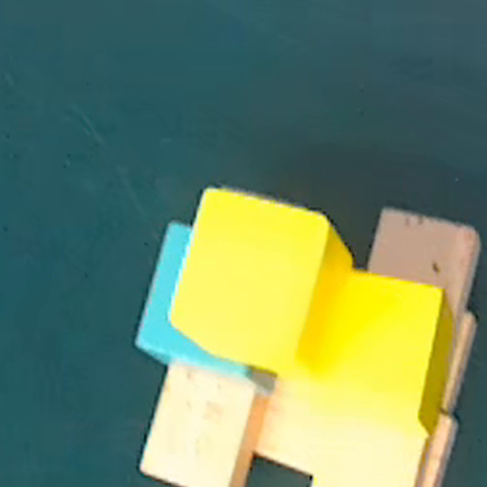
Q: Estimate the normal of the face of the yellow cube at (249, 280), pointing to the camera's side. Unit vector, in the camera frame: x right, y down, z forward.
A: [-0.24, -0.18, -0.95]
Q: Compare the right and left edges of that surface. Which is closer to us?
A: the right edge
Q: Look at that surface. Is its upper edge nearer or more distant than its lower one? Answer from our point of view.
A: more distant
